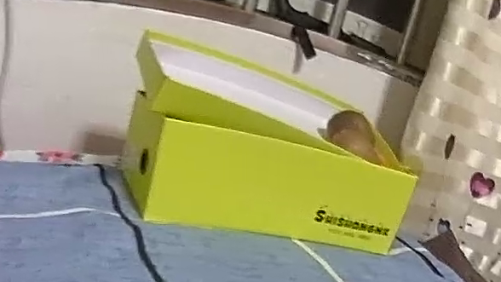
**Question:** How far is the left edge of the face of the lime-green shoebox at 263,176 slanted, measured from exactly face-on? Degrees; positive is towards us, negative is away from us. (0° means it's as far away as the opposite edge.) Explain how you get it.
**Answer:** Normal (right, down, forward): [0.34, 0.26, -0.90]
Result: 22

